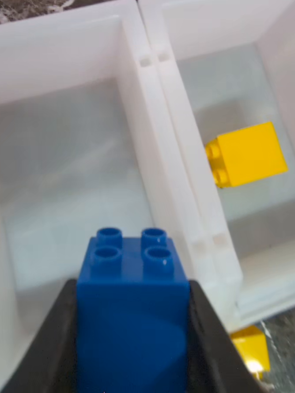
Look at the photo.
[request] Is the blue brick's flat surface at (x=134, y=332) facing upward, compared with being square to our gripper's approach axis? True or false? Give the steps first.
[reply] Normal (right, down, forward): x=0.06, y=0.18, z=-0.98
Fingers: x=-0.06, y=-0.63, z=0.78
Result: True
